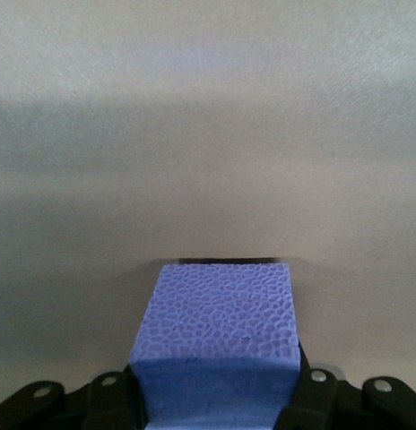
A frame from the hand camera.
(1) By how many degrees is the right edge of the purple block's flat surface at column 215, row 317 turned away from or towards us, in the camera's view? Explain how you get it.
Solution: Normal (right, down, forward): x=-0.06, y=-0.91, z=-0.41
Result: towards by 5 degrees
